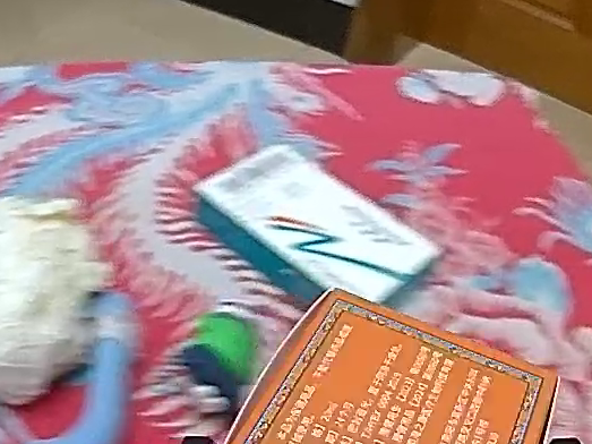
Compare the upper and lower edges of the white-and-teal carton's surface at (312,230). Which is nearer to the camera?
lower

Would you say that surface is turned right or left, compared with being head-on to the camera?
right

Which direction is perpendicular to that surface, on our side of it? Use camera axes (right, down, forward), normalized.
[0.12, -0.74, -0.66]

